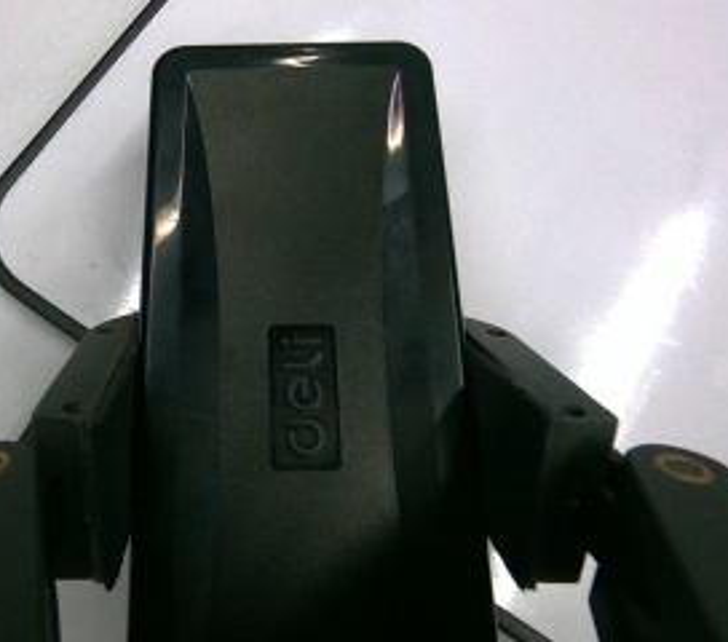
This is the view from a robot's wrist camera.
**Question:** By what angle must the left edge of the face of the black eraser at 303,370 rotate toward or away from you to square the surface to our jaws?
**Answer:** 0°

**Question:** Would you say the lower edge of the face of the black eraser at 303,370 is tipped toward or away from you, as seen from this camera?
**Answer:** toward

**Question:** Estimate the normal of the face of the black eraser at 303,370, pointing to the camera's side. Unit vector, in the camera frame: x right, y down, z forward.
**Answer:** [0.19, -0.28, -0.94]

